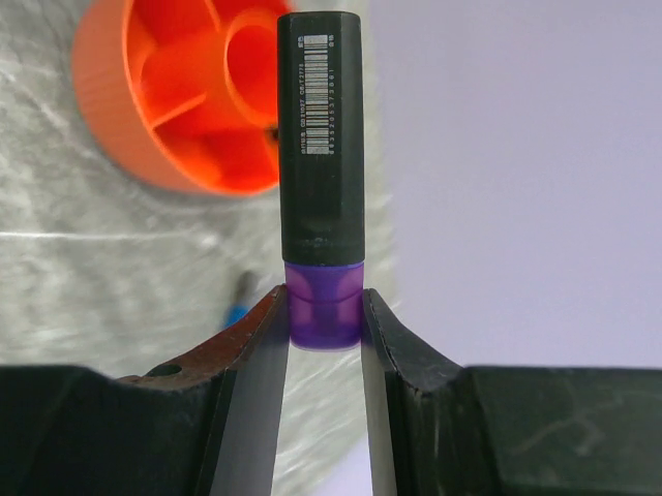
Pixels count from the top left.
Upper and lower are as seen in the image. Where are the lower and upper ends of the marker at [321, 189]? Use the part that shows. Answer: [327, 350] and [315, 11]
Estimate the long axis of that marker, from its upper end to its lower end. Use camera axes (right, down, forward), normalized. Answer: [0.03, 0.97, 0.23]
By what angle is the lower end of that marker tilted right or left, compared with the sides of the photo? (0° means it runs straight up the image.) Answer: right by 2°
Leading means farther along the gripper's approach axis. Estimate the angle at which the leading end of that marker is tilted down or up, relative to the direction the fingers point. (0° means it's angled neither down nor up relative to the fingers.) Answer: up by 53°
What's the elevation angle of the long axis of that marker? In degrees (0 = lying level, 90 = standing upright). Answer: 0°
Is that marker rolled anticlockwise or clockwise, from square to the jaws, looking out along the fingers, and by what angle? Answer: anticlockwise by 2°
